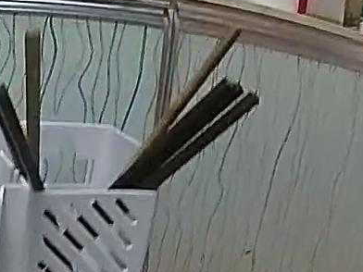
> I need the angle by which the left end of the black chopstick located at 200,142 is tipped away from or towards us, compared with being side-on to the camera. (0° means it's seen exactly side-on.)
14 degrees away from us
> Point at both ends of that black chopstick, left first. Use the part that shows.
143,191 and 257,94
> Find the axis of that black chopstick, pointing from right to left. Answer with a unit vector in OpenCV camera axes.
[-0.73, 0.64, 0.25]
